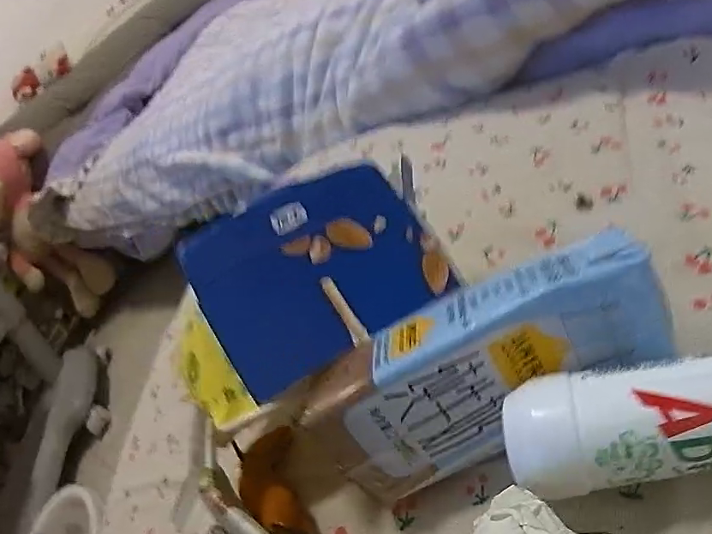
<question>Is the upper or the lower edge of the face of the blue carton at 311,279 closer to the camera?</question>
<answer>Lower.</answer>
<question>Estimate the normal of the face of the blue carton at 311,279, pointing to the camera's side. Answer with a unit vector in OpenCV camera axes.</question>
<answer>[0.17, -0.43, -0.89]</answer>
